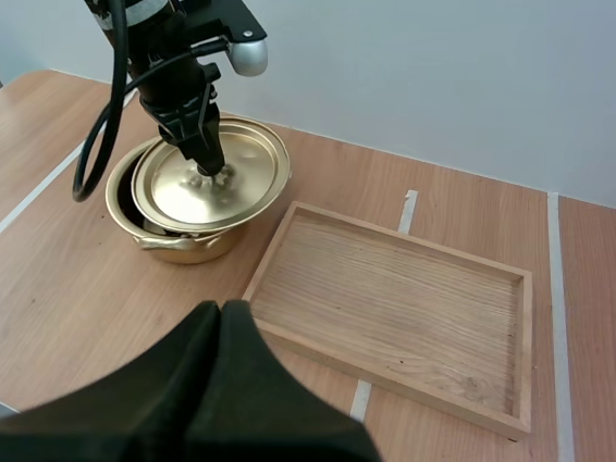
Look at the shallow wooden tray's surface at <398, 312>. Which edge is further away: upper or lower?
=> the upper edge
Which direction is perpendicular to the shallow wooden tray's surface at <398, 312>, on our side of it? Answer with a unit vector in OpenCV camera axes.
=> x=0.05, y=-0.60, z=-0.80
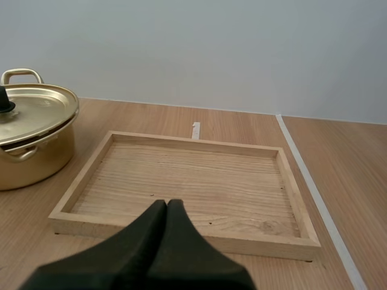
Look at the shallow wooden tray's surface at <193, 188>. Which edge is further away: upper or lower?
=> the upper edge
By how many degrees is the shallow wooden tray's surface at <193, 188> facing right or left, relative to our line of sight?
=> right by 5°
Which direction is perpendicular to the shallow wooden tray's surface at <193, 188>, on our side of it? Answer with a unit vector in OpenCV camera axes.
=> x=0.06, y=-0.81, z=-0.59
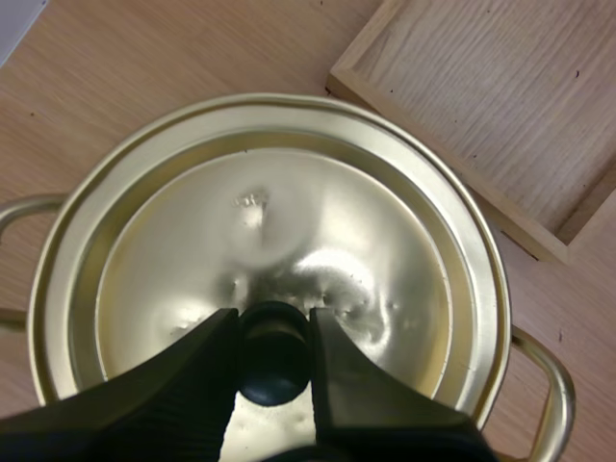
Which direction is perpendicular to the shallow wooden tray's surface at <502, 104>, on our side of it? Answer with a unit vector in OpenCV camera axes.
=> x=0.01, y=0.08, z=-1.00
